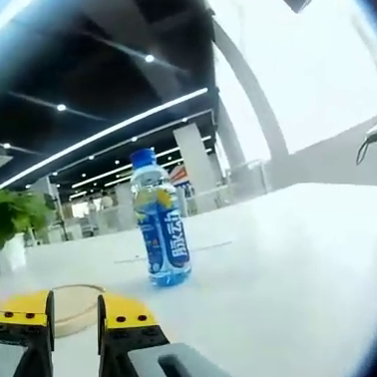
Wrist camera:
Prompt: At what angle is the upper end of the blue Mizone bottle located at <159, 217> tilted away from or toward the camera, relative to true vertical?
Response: away by 1 degree

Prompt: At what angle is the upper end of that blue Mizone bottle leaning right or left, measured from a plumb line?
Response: right by 1 degree

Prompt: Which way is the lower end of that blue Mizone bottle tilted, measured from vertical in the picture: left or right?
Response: right

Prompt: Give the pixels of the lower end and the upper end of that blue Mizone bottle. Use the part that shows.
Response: <172, 285> and <141, 149>

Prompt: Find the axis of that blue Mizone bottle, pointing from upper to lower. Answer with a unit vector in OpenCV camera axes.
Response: (0.26, 0.96, -0.03)

